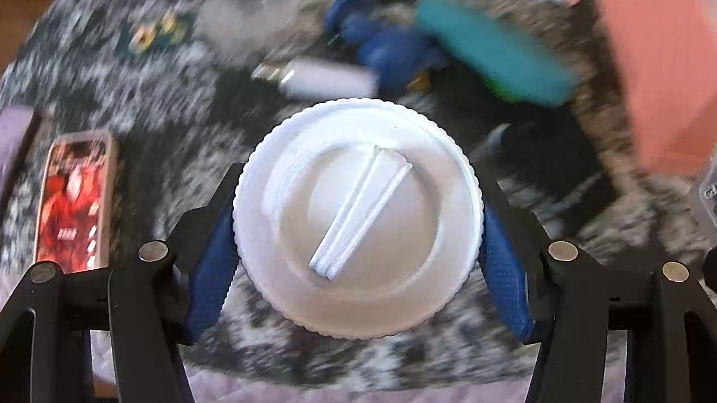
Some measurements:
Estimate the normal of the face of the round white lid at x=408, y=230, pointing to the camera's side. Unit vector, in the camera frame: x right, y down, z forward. (0.03, 0.04, -1.00)
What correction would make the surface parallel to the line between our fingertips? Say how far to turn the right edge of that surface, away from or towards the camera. turn it towards the camera by 1 deg
